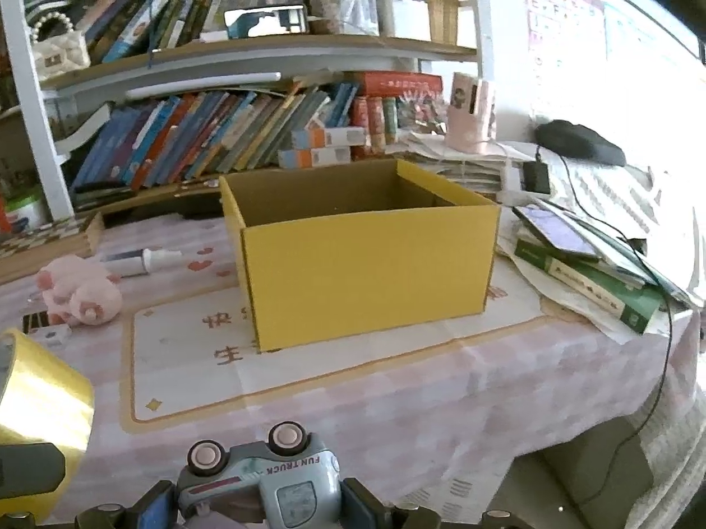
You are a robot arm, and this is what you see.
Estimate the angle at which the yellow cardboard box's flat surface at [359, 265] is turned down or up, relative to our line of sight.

26° down

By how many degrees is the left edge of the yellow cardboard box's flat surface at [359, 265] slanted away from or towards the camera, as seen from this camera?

23° towards

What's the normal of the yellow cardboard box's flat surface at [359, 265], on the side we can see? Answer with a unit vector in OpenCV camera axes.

[0.35, 0.41, -0.85]

